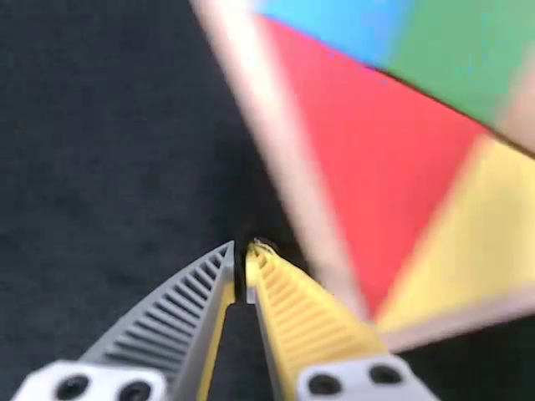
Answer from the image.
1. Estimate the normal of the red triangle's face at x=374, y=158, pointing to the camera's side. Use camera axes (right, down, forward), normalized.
(0.02, 0.33, -0.94)
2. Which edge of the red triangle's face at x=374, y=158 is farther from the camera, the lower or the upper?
the lower edge
